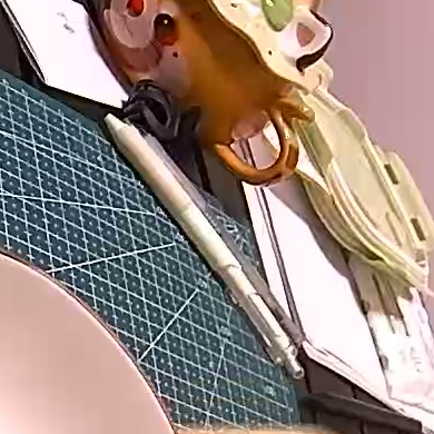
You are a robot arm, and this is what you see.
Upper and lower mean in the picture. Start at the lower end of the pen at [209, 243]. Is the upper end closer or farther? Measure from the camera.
Closer.
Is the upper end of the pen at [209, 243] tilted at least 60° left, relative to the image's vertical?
Nope.
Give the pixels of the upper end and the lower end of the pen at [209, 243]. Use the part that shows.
[107, 114] and [301, 379]
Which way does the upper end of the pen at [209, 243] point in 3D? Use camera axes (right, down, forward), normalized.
[-0.60, -0.78, -0.17]
